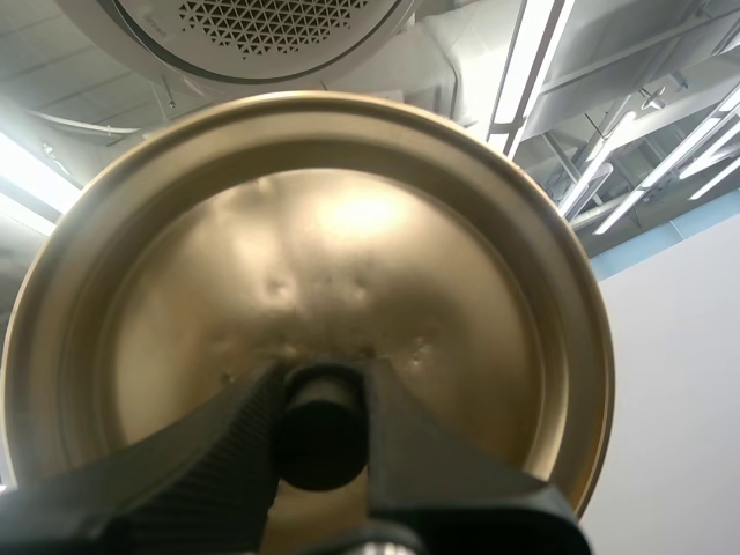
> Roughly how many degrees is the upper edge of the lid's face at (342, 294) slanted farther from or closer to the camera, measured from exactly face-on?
closer to the camera by 3°
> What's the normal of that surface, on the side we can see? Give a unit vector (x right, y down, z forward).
(0.02, 0.02, -1.00)
